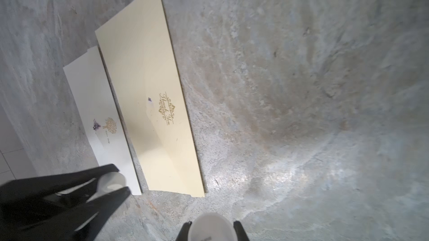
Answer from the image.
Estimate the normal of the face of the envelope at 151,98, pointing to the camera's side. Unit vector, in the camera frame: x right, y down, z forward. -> x=-0.42, y=0.16, z=-0.89
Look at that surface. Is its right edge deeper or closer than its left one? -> Closer
